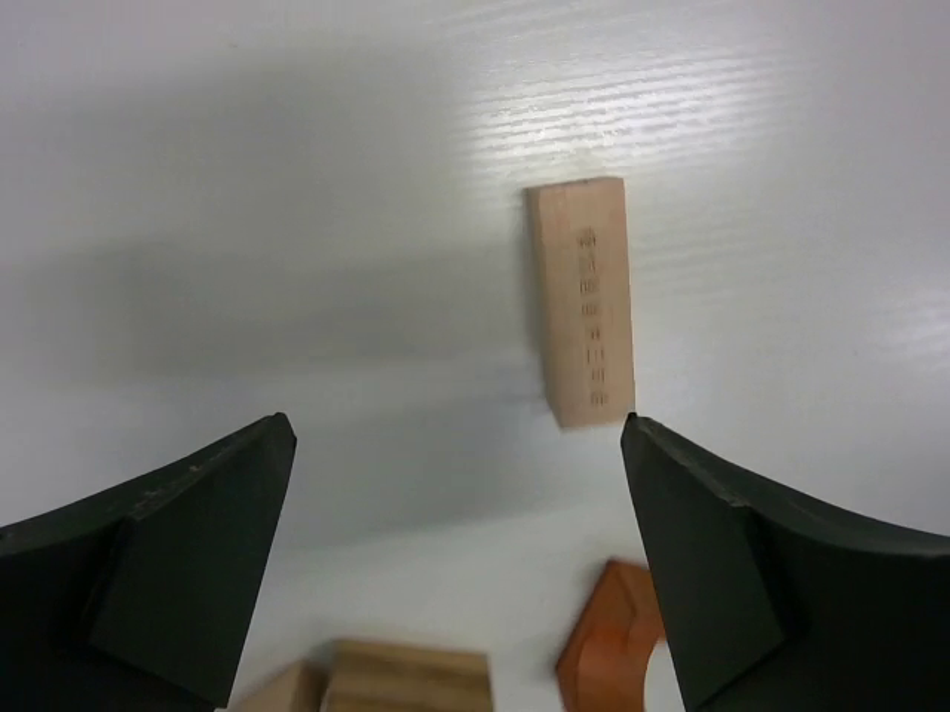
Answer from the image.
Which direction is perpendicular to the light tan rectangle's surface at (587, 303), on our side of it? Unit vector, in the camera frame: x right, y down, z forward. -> [0.09, 0.32, -0.94]
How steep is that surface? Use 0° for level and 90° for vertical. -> 0 degrees
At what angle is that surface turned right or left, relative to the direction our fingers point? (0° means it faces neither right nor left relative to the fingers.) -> right by 6 degrees
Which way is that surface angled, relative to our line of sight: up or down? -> down
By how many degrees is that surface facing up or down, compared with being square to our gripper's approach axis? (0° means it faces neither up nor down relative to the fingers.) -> up by 31 degrees
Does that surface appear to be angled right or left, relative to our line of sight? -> right
